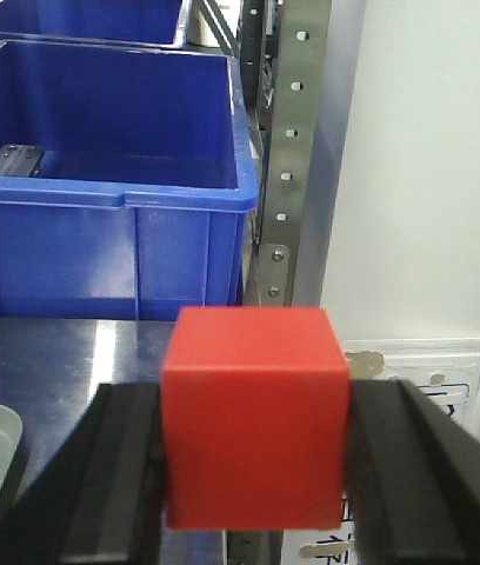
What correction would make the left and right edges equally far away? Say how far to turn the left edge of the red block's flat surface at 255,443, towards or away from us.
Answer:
turn it away from us by 5°
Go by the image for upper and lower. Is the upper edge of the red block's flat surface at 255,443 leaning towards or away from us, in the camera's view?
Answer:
towards
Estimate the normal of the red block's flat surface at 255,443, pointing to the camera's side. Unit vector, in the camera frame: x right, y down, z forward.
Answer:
(0.05, 0.33, -0.94)
